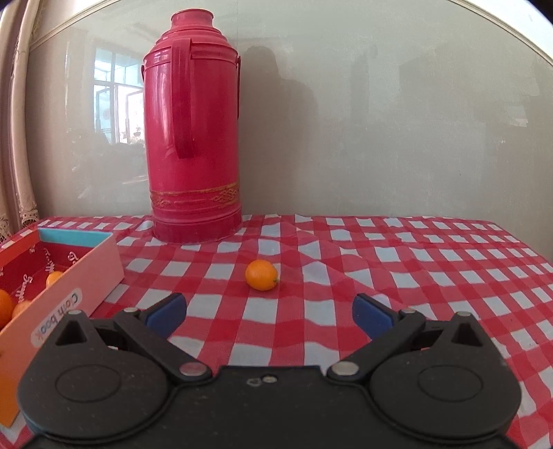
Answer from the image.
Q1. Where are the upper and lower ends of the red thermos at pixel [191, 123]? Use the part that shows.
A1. [195, 8] and [199, 242]

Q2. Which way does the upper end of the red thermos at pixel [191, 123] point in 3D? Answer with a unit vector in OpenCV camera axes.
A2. x=0.05, y=-0.90, z=-0.43

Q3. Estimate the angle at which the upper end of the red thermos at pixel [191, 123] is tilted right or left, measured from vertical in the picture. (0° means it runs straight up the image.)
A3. left by 1 deg

